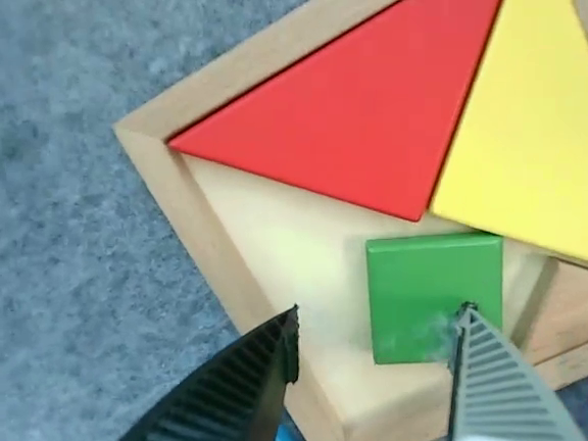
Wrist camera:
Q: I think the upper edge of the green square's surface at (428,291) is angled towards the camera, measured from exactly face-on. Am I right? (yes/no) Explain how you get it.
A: Normal (right, down, forward): x=-0.17, y=0.21, z=-0.96
Result: Yes
